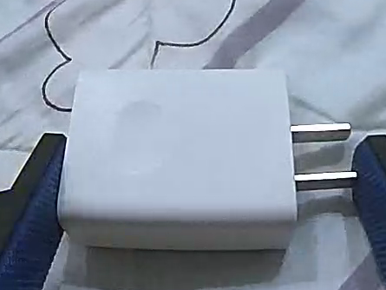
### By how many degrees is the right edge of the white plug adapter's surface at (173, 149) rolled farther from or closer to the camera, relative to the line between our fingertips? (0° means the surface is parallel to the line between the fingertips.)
2° closer to the camera

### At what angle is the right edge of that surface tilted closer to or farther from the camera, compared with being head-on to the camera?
5° closer to the camera

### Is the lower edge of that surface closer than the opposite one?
yes

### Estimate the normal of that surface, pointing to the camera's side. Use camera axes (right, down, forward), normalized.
(-0.06, -0.43, -0.90)

